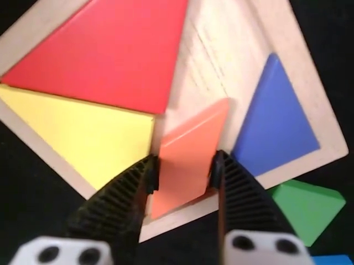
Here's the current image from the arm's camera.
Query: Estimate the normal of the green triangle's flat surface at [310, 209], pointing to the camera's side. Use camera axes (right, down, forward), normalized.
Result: x=-0.02, y=0.48, z=-0.88
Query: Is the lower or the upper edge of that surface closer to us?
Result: Upper.
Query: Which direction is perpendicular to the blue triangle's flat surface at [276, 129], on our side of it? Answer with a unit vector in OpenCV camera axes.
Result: x=-0.05, y=0.48, z=-0.88
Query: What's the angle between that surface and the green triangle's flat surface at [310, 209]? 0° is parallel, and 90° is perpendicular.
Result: 2°.
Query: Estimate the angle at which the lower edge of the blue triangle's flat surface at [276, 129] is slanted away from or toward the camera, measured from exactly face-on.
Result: 29° away.
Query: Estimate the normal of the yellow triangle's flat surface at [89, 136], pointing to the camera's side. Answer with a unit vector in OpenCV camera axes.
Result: x=-0.03, y=0.52, z=-0.86
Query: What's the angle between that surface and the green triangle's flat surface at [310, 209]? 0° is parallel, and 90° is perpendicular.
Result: 3°.
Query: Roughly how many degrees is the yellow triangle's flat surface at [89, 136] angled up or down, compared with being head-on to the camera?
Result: 34° down.
